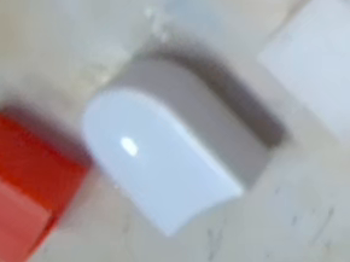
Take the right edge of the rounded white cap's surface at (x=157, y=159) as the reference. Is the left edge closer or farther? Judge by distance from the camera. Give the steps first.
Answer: Normal (right, down, forward): (-0.54, 0.56, -0.63)
Result: farther
